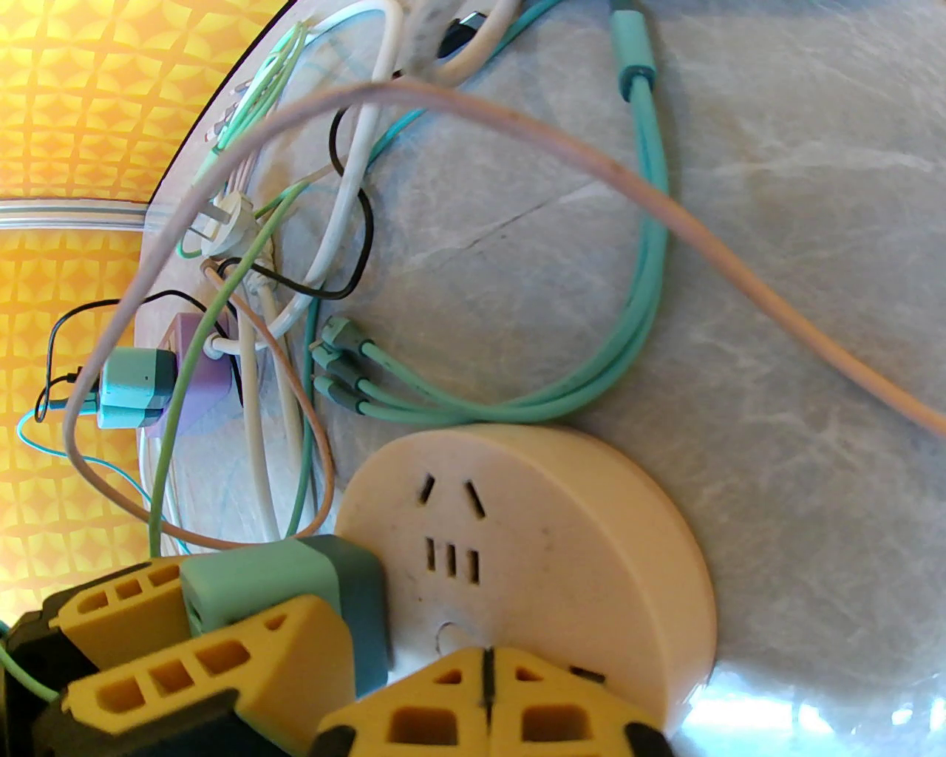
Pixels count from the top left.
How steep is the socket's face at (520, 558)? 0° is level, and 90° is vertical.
1°.

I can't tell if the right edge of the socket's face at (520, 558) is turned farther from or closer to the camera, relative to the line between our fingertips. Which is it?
Closer.

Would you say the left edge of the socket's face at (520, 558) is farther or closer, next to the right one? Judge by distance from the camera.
Farther.

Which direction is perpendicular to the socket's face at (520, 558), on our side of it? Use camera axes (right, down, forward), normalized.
(-0.66, -0.01, -0.75)

